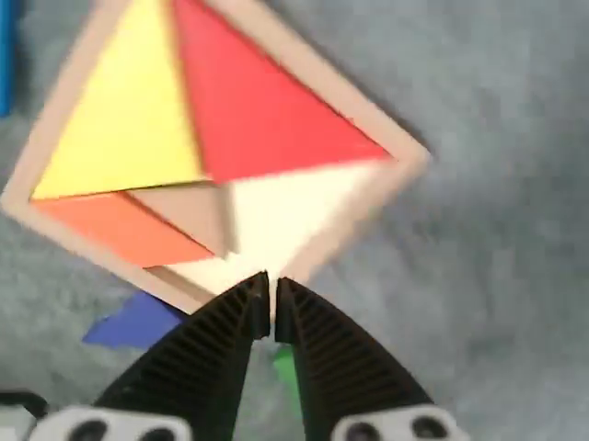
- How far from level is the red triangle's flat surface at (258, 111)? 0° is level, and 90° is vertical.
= 2°
